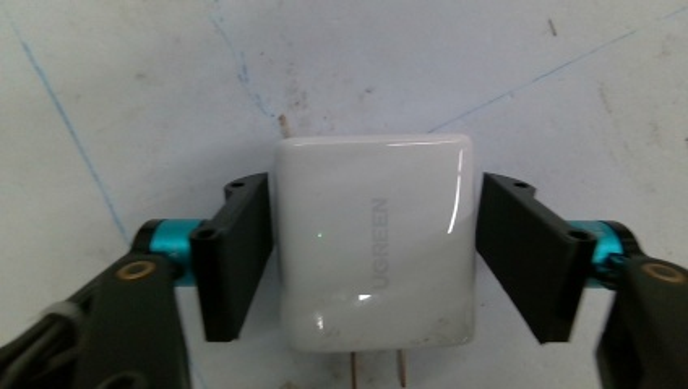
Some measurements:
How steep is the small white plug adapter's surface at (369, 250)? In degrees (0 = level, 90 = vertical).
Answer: 2 degrees
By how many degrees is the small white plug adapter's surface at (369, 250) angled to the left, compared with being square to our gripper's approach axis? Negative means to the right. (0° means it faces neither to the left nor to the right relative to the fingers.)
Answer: -1
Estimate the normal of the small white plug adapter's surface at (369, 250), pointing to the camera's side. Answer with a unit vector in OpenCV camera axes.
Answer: x=0.01, y=0.01, z=-1.00
